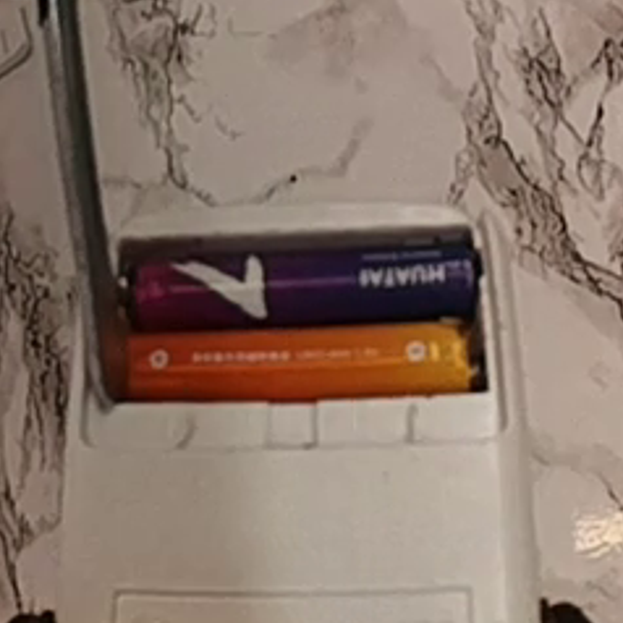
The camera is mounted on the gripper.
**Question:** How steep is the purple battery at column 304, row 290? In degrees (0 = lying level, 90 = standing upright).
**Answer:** 14 degrees.

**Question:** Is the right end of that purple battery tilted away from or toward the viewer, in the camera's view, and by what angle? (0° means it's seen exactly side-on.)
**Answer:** Toward by 4 degrees.

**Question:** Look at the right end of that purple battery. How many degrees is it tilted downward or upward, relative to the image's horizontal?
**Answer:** Up by 1 degree.

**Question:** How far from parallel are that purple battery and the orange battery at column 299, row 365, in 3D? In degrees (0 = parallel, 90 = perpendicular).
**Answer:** 1 degree.

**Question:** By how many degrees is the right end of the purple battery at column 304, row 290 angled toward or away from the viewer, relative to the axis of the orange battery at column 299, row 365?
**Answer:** Away by 1 degree.

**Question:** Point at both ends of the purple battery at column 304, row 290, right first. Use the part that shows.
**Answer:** column 479, row 284 and column 129, row 293

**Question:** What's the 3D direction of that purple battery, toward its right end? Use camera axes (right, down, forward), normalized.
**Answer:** (1.00, -0.02, -0.05)

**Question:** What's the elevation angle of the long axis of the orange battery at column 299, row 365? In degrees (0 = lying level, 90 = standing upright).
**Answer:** 13 degrees.

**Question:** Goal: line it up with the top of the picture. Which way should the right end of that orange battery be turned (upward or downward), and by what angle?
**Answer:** Turn it down by 1 degree.

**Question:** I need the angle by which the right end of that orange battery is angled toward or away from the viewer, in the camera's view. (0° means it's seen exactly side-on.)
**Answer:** Toward by 5 degrees.

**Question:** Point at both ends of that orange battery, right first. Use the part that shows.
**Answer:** column 472, row 358 and column 126, row 367

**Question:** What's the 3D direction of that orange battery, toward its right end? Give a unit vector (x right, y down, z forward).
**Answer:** (1.00, -0.03, -0.07)

